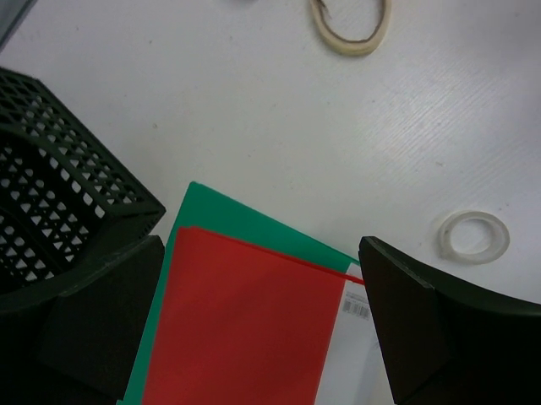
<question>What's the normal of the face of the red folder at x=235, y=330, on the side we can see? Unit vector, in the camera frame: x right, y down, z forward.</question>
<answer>[-0.38, -0.04, -0.92]</answer>
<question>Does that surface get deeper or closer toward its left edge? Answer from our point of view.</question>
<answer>deeper</answer>
